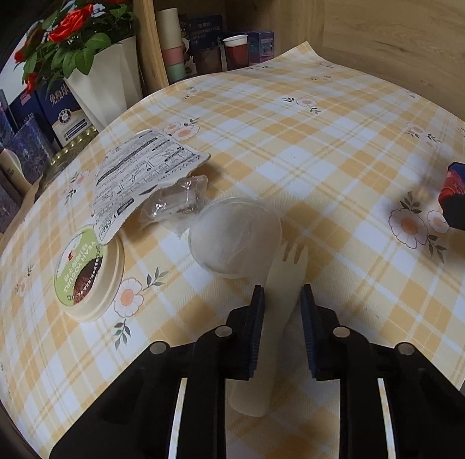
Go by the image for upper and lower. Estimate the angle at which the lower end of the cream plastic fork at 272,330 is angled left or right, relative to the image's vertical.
left by 14 degrees
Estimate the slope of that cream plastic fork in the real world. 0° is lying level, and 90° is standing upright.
1 degree
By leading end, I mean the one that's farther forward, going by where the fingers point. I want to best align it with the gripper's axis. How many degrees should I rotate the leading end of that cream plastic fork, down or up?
turn it down by 43 degrees
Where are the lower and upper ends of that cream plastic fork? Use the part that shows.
250,415 and 293,243
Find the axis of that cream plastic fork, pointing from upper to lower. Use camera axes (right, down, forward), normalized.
x=-0.34, y=0.82, z=-0.47
